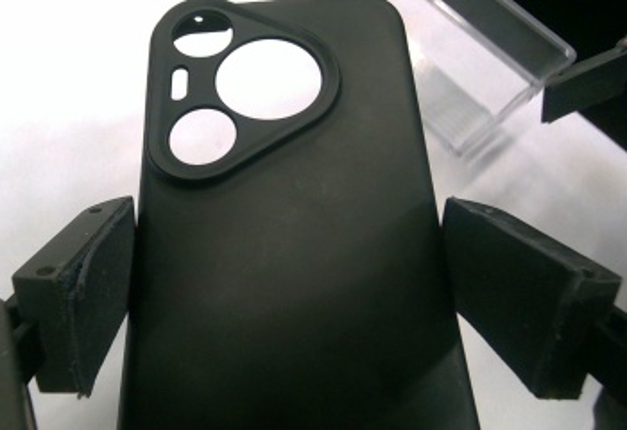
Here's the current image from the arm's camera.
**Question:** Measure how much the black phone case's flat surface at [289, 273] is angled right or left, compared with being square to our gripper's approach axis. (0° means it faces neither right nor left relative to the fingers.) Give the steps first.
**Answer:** Normal (right, down, forward): [0.14, -0.34, -0.93]
Fingers: [-0.16, -0.30, 0.94]
Result: left by 1 deg

